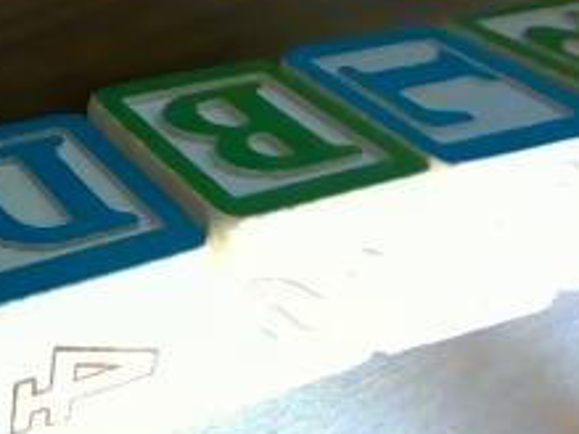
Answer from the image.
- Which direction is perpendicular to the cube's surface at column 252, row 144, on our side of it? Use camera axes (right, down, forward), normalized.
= (0.22, -0.79, -0.57)
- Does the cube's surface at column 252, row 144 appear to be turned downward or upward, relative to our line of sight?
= up
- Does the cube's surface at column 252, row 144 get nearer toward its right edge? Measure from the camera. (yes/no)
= no
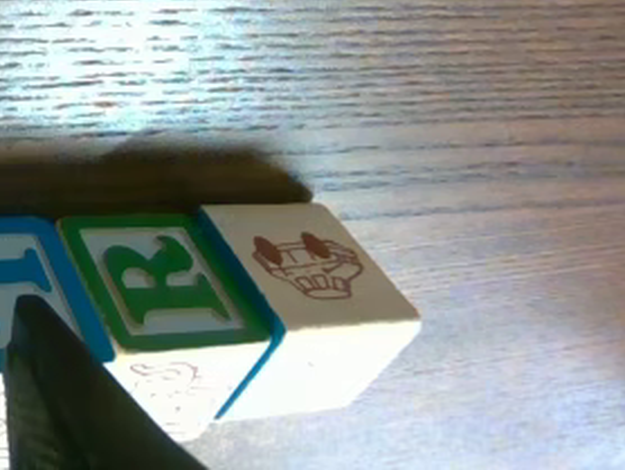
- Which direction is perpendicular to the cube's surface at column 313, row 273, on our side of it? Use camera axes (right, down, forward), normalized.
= (0.49, -0.69, -0.54)
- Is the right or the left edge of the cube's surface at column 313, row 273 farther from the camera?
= right
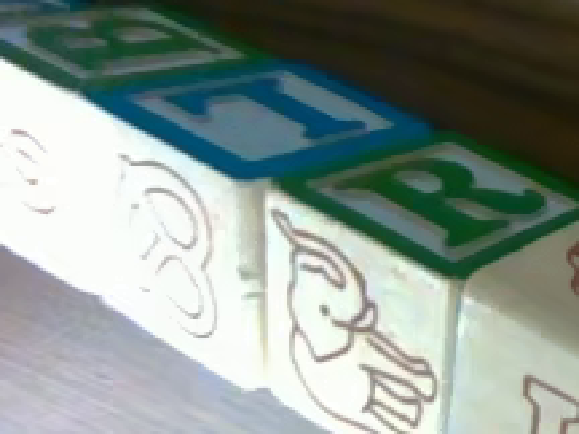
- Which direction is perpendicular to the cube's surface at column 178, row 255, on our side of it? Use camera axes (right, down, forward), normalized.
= (-0.74, 0.32, -0.59)
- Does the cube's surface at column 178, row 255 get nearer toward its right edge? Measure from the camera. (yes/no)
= yes
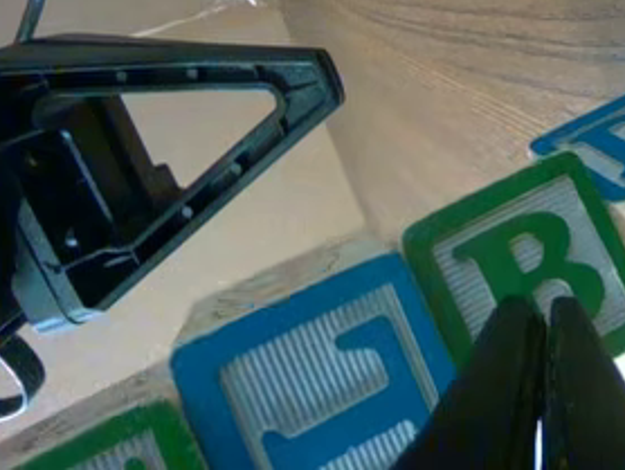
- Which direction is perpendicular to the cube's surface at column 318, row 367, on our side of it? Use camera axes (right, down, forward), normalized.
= (-0.08, -0.08, -0.99)
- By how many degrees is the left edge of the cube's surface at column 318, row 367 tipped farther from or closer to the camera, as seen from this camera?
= farther by 4°
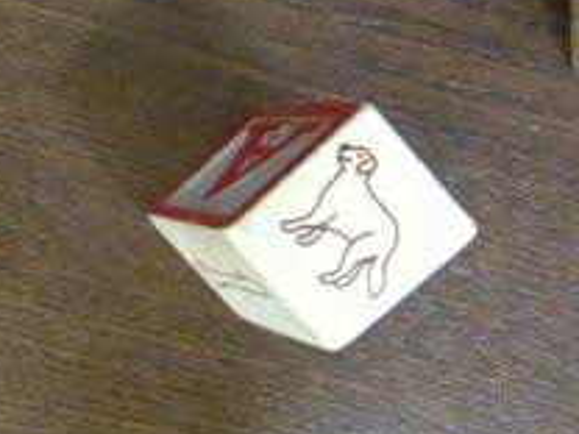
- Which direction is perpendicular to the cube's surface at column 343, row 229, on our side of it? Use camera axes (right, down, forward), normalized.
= (0.50, 0.14, -0.85)
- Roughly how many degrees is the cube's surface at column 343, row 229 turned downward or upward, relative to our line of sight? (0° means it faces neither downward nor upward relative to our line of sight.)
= down by 10°
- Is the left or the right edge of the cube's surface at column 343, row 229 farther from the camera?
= right
